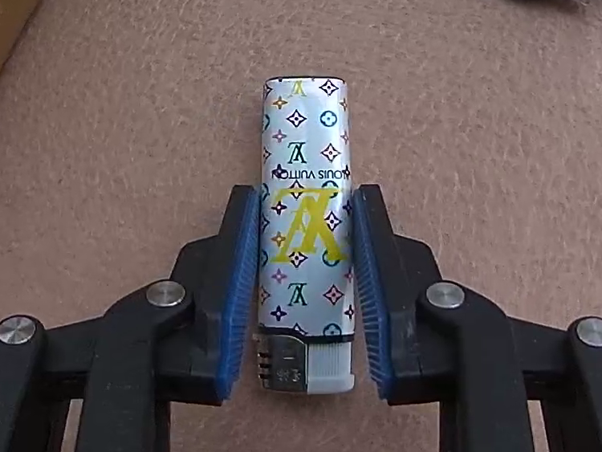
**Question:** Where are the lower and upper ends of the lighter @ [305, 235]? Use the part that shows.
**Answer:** [306, 393] and [303, 76]

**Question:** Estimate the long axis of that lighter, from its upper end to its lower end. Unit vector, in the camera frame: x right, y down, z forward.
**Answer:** [0.01, 0.99, -0.11]

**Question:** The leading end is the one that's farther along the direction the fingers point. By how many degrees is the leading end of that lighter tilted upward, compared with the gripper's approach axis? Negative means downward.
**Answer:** 51

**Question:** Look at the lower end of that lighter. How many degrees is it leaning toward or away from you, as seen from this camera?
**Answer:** Toward by 6 degrees

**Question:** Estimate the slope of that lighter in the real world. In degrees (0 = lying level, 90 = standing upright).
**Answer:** 2 degrees

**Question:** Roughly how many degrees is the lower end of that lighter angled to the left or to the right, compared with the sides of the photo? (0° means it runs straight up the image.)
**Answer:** Right by 1 degree

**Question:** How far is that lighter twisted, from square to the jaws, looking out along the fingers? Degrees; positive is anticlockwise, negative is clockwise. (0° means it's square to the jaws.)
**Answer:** 1

